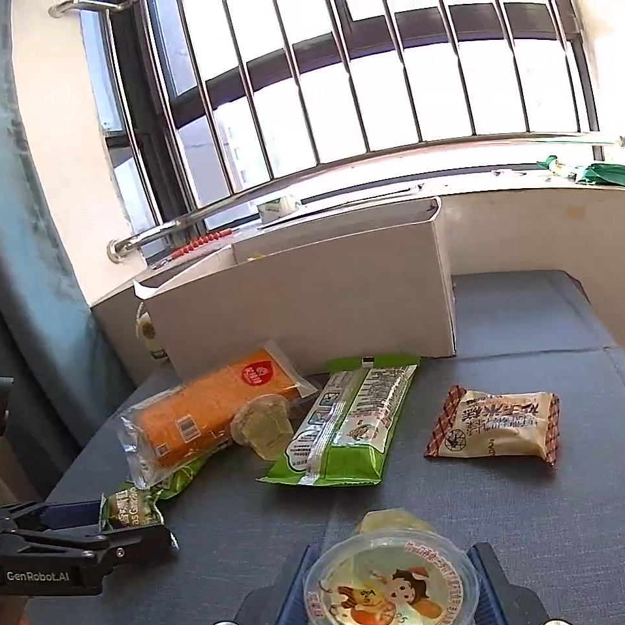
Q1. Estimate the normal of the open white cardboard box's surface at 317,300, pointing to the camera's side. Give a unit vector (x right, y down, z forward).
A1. [-0.28, 0.38, -0.88]

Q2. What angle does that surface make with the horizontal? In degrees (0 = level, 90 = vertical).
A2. 89°.

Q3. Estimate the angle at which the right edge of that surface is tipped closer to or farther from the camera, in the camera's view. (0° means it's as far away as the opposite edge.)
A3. 17° closer.

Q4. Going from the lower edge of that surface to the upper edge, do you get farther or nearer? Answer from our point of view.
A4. Nearer.

